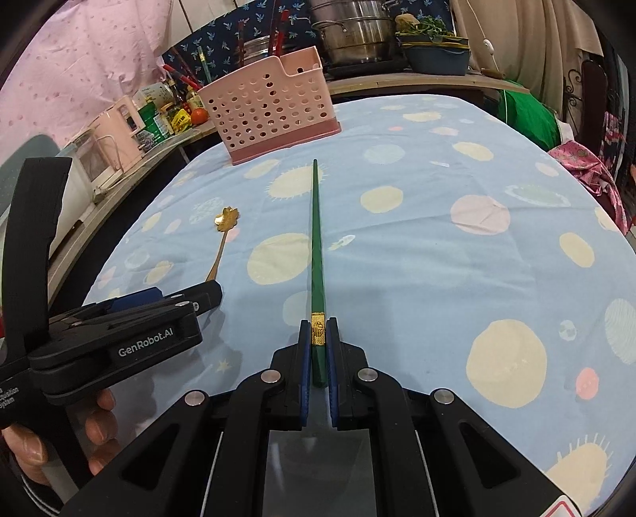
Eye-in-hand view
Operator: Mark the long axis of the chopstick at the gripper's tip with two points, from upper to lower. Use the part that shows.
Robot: 314,159 and 320,387
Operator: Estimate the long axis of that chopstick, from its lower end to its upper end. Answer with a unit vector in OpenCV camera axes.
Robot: (-0.02, -0.70, 0.71)
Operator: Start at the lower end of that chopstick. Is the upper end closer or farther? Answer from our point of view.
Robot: Farther.
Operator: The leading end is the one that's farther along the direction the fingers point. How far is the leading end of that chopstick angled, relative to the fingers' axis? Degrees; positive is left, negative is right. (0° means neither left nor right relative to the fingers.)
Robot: 2
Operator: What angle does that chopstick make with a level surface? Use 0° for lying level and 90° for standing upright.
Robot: 1 degree.
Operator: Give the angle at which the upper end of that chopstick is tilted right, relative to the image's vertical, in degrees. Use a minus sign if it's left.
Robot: -2
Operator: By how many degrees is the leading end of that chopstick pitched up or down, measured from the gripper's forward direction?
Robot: 32 degrees up.
